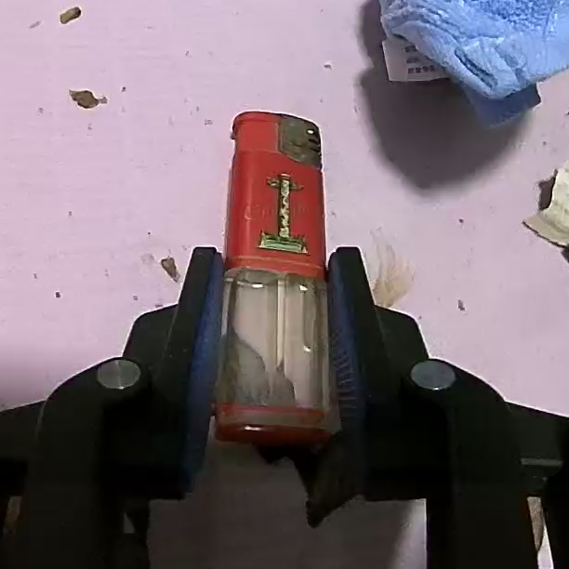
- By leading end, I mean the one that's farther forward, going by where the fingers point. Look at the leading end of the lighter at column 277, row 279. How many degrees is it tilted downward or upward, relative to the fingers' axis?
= Up by 35°
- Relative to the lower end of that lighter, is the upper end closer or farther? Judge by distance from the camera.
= Farther
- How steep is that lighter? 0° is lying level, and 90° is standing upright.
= 3°
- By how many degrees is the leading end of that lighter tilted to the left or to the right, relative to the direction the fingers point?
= Right by 3°
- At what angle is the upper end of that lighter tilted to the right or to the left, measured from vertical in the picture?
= Right by 2°
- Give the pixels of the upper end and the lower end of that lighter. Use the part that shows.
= column 283, row 112 and column 270, row 445
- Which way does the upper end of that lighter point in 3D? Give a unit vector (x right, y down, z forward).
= (0.03, -0.92, 0.39)
